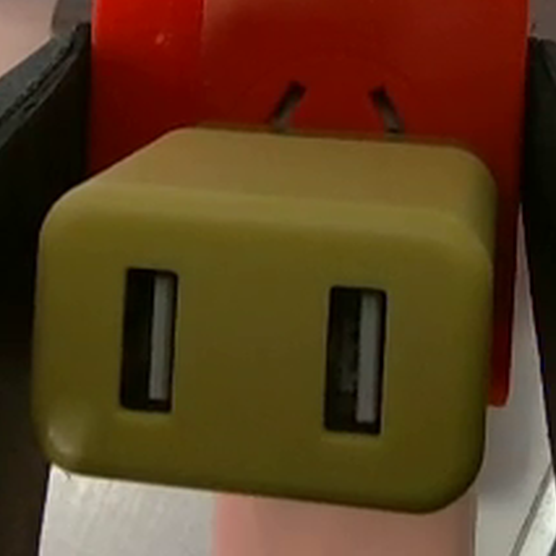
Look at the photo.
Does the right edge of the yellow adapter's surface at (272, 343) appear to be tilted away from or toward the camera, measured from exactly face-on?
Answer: toward the camera
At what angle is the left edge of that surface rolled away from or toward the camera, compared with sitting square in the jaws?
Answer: 5° away from the camera
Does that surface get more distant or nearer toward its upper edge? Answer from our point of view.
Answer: nearer
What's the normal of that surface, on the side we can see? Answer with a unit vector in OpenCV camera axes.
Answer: x=-0.16, y=0.31, z=-0.94
